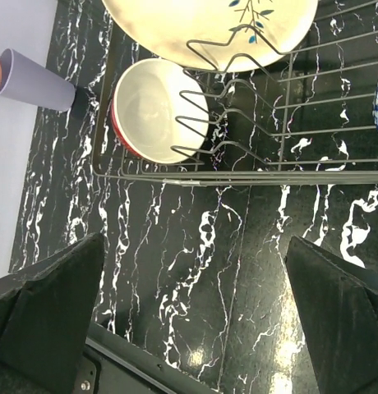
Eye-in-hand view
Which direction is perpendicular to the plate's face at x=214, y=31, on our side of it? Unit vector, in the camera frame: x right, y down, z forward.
(-0.21, 0.95, -0.23)
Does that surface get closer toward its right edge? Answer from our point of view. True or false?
true
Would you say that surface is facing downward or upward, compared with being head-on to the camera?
downward
